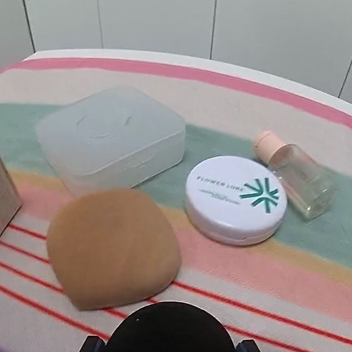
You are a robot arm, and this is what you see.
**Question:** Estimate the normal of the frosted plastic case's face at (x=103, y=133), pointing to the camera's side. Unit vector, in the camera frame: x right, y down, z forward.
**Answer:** (0.02, -0.68, -0.73)

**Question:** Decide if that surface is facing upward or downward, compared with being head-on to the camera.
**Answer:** up

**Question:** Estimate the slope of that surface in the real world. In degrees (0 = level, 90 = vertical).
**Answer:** 4 degrees

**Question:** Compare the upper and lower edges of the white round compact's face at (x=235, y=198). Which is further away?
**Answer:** upper

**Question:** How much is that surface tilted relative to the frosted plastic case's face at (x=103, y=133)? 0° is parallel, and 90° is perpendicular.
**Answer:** 2 degrees

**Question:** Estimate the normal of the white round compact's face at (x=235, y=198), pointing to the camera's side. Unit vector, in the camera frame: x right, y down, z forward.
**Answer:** (0.02, -0.70, -0.71)

